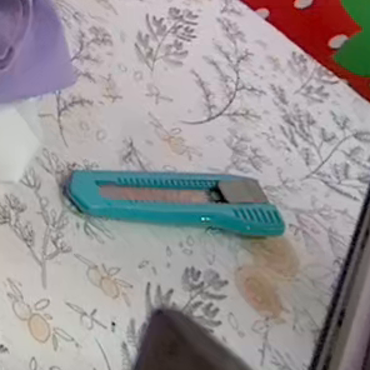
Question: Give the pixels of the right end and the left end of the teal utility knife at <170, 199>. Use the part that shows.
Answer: <283, 209> and <68, 190>

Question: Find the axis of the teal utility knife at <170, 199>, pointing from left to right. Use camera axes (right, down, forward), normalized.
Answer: (0.71, 0.01, 0.70)

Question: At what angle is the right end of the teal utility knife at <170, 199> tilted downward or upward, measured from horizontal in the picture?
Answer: down by 5°

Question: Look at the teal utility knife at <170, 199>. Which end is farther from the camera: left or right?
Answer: right

